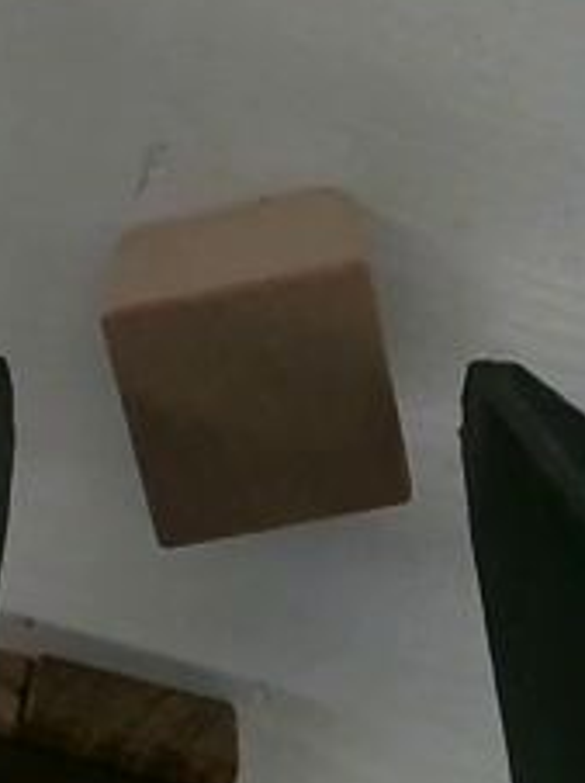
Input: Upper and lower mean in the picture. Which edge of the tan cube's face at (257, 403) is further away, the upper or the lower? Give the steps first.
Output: Normal (right, down, forward): [0.03, 0.44, -0.90]
Result: Lower
